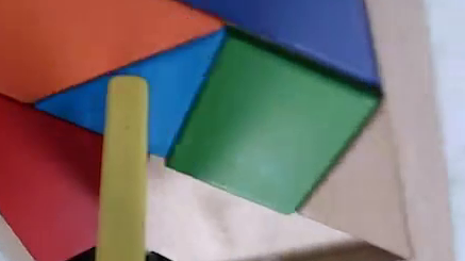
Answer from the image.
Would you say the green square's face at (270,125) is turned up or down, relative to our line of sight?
Down
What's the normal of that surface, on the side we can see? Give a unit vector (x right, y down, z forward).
(0.06, 0.43, -0.90)
